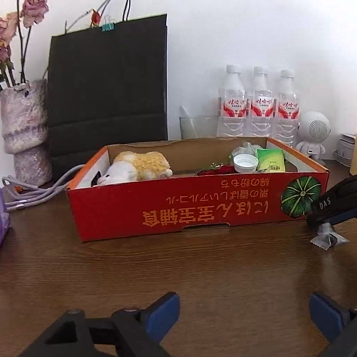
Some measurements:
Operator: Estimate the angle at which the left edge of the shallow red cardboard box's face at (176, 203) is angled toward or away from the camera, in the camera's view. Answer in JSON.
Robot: {"direction": "toward", "degrees": 4}
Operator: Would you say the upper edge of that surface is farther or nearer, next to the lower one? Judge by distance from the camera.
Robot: Nearer.
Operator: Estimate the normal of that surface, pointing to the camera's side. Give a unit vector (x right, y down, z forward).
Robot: x=0.07, y=0.37, z=-0.93
